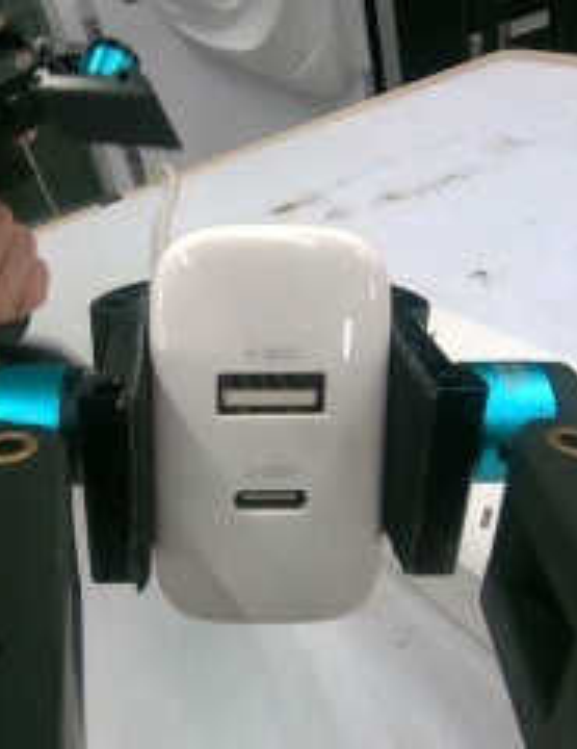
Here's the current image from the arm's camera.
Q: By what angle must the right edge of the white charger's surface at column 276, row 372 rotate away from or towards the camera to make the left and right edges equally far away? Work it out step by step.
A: Normal (right, down, forward): [0.08, 0.12, -0.99]
Result: Turn it 4° towards the camera.
